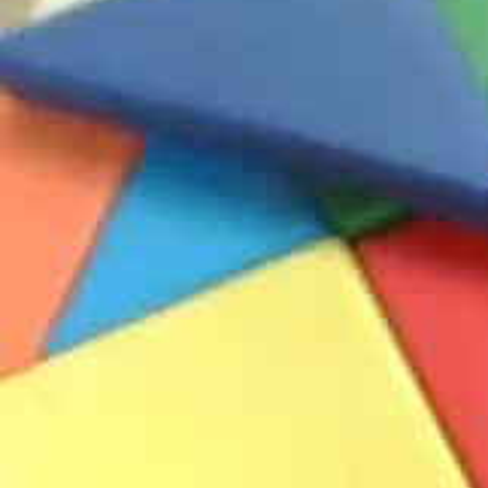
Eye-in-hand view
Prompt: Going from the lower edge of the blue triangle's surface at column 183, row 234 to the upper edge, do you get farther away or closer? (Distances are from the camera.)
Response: farther away

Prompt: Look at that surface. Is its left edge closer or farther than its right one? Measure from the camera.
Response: farther

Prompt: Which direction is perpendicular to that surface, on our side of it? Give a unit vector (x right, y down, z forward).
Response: x=-0.35, y=-0.47, z=-0.81

